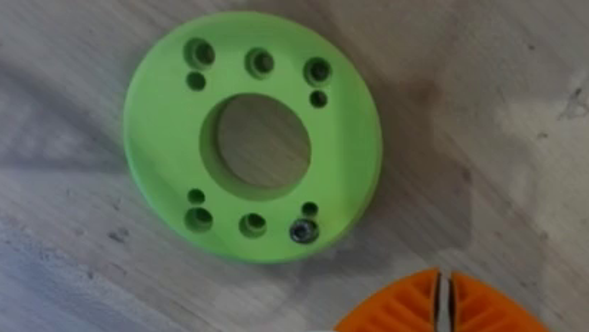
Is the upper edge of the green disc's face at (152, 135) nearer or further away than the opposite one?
Nearer
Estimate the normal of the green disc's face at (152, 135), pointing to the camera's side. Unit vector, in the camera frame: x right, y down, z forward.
x=-0.06, y=0.22, z=-0.97
